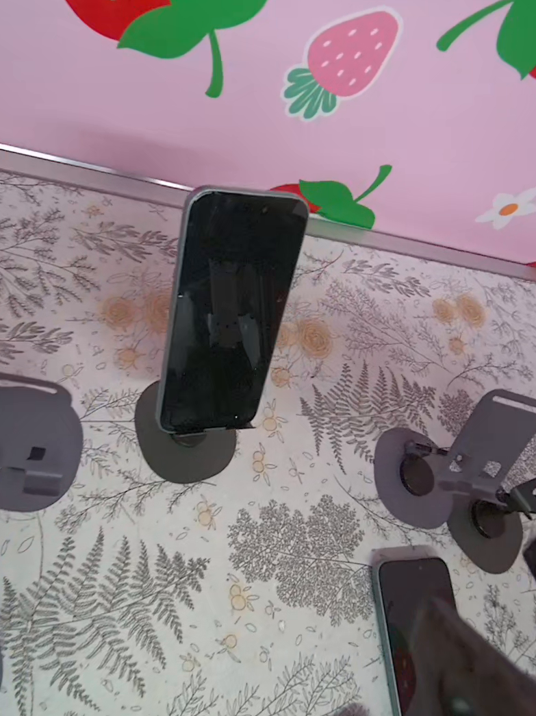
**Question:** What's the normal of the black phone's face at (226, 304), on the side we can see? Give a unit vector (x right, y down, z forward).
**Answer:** (0.42, 0.54, -0.73)

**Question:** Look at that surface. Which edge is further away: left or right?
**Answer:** the right edge

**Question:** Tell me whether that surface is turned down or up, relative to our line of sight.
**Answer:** down

